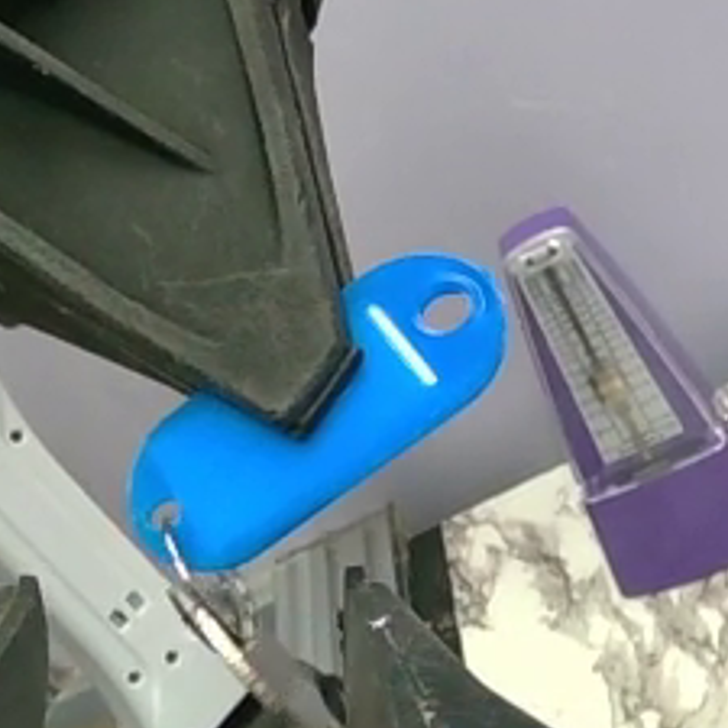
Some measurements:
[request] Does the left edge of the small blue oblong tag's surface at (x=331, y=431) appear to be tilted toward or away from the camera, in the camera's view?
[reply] away
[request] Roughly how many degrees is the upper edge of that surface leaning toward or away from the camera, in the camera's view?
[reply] 25° away
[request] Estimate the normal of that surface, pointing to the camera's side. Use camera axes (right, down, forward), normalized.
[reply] x=-0.23, y=-0.45, z=-0.86
